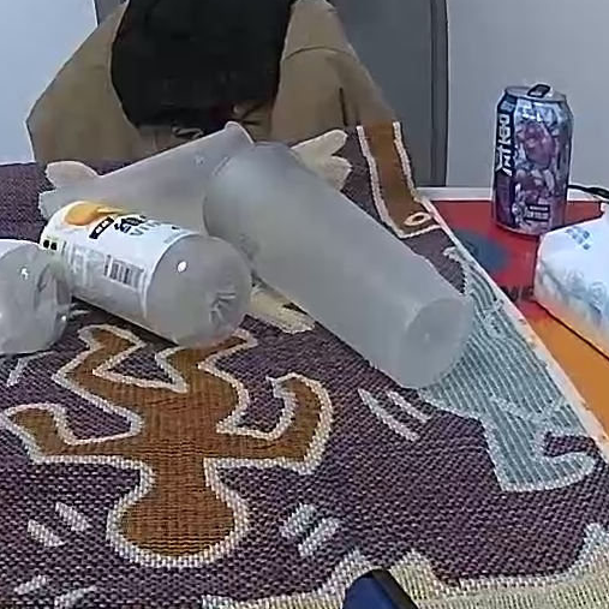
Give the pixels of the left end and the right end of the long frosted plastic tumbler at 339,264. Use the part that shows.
221,166 and 451,367
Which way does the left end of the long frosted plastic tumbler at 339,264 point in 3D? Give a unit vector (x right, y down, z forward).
[-0.56, -0.54, 0.62]
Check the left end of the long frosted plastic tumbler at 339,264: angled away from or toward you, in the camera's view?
away
